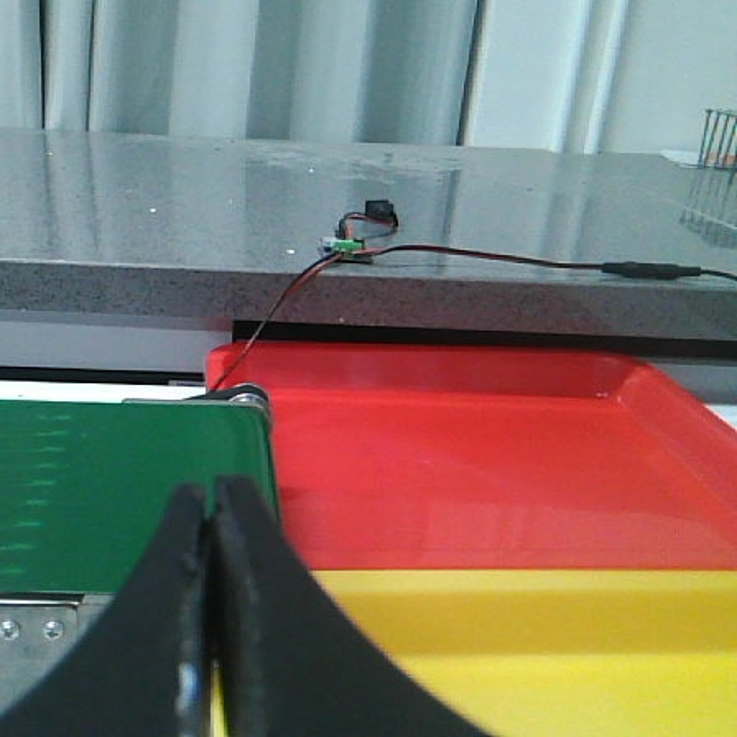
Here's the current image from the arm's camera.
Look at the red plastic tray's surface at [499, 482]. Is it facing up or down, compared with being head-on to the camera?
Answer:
Up
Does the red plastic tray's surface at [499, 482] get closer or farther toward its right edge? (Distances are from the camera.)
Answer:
Farther
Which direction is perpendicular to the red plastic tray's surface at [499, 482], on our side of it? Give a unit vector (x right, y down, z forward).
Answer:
x=0.11, y=-0.91, z=-0.41
